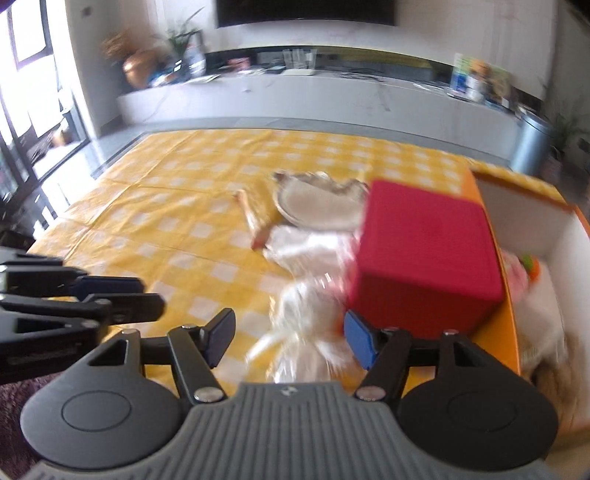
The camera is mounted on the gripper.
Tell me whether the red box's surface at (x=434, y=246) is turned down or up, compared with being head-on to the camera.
up

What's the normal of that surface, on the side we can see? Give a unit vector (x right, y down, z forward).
[-0.04, -0.69, -0.72]

